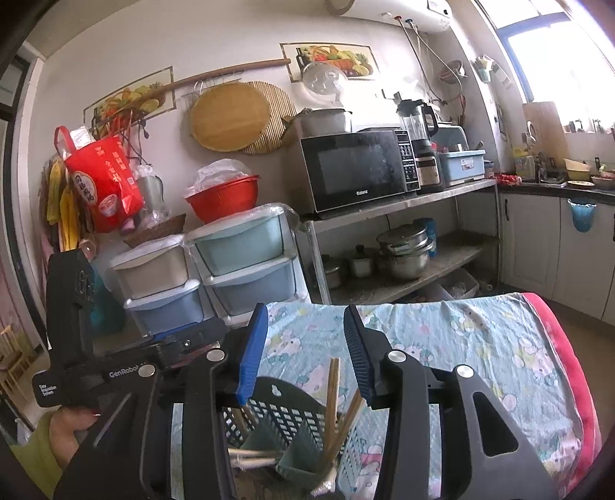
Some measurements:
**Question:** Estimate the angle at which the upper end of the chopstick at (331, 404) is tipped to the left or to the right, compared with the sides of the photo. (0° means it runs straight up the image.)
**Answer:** 5 degrees right

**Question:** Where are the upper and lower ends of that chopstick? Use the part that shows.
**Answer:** (335, 357) and (327, 450)

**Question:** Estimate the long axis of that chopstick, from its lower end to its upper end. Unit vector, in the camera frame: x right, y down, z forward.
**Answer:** x=0.03, y=-0.99, z=0.16

